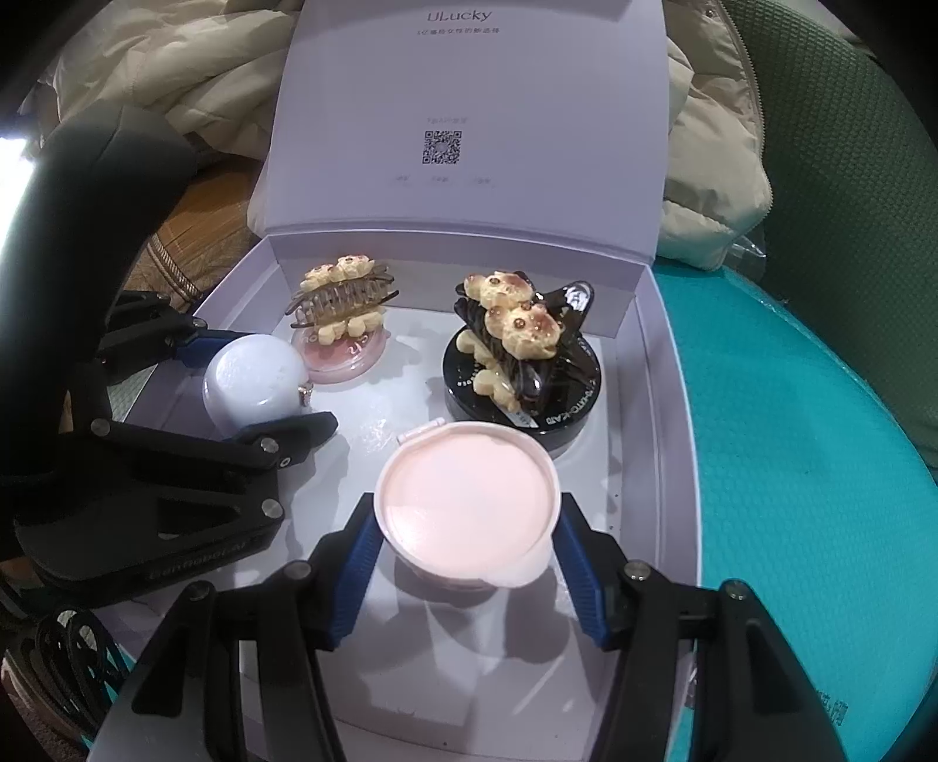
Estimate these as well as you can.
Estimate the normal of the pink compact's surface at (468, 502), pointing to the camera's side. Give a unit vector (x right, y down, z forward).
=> [-0.03, -0.71, -0.71]
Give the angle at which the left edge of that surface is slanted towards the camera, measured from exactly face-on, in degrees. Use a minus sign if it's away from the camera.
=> -2
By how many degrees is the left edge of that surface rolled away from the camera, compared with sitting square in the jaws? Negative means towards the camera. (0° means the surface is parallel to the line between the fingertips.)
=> 2
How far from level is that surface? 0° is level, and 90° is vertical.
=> 9°
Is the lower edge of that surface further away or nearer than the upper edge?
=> nearer
